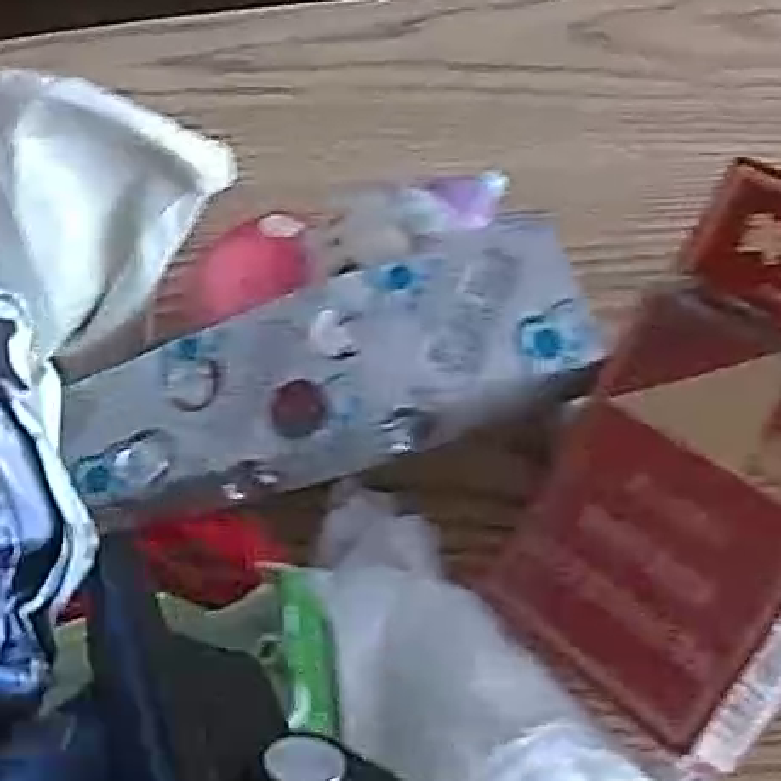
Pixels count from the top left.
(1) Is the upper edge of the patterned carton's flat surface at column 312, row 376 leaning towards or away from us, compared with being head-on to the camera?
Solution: away from us
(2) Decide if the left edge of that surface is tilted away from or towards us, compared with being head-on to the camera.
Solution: away from us
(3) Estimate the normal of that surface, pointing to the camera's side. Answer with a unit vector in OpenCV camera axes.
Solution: x=-0.17, y=-0.39, z=-0.91
